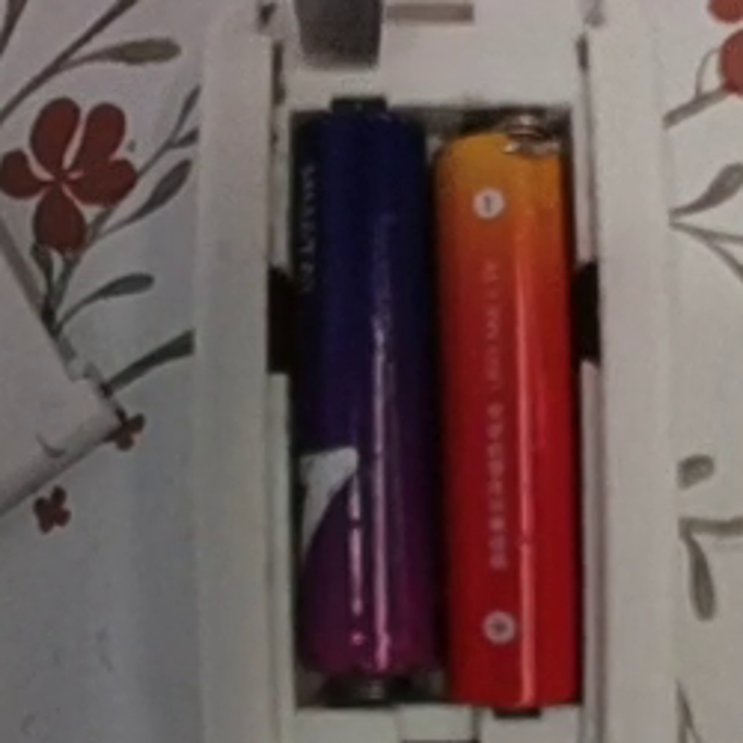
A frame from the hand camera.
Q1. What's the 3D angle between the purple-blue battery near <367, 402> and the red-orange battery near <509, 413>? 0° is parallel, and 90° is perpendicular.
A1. 1 deg

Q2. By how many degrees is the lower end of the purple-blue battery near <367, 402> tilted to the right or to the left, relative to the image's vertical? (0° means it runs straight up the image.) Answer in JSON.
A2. {"direction": "none", "degrees": 0}

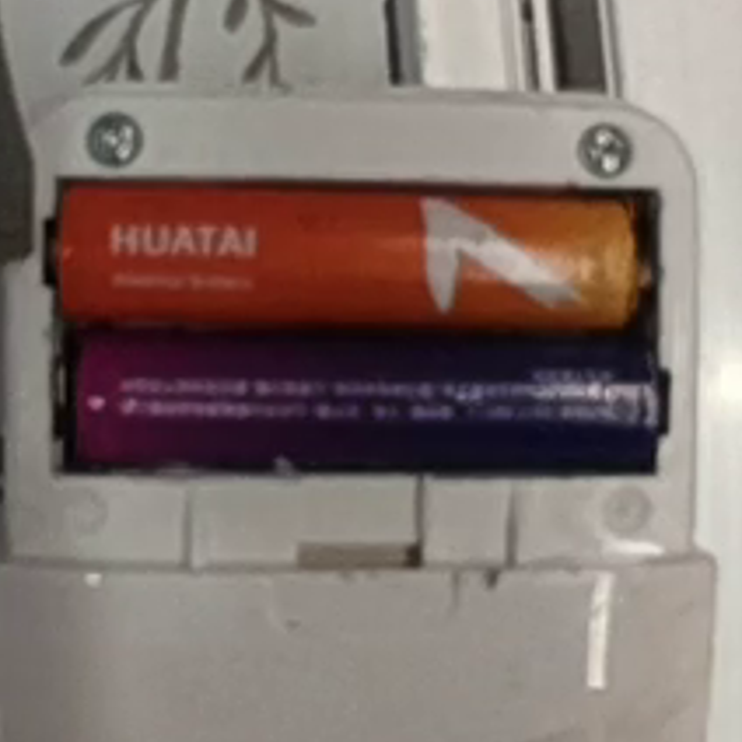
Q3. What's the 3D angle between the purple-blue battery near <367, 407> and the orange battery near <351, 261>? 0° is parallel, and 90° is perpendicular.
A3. 2 deg

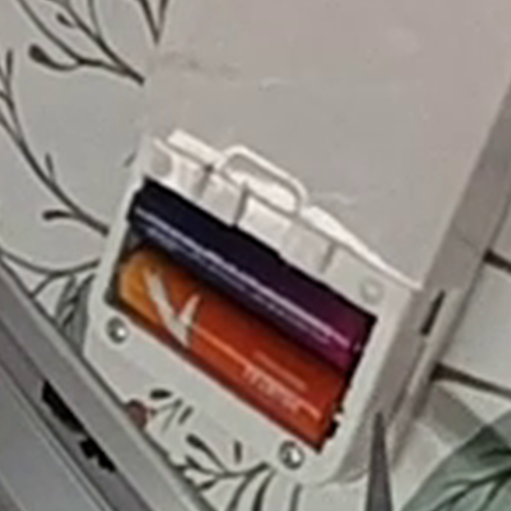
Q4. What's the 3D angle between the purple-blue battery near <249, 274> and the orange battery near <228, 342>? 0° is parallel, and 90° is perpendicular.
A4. 1 deg

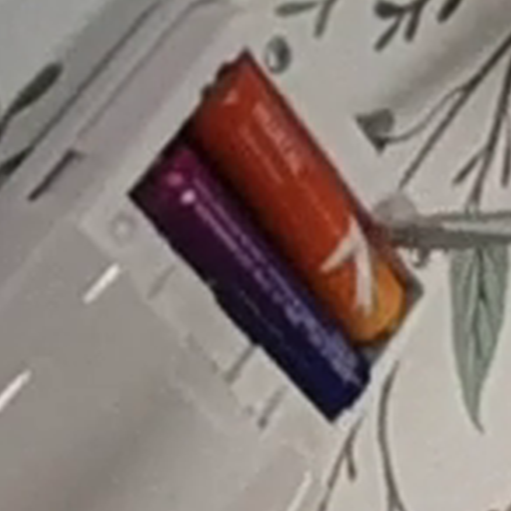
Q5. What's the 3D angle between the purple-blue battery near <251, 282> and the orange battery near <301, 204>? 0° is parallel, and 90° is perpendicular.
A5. 3 deg

